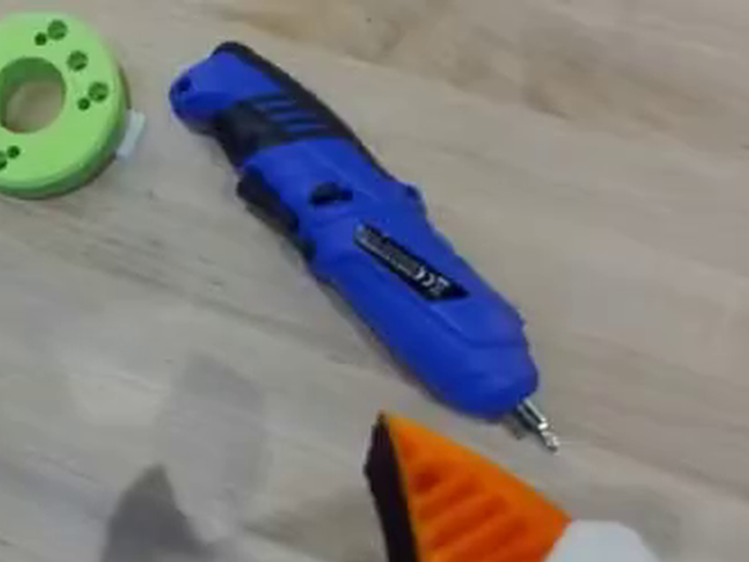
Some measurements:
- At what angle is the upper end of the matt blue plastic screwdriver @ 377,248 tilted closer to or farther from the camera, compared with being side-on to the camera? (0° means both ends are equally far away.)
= 12 degrees farther from the camera
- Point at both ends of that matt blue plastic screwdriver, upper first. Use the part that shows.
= 204,51 and 554,450
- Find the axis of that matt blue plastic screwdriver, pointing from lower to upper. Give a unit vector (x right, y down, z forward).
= (-0.64, -0.75, 0.16)
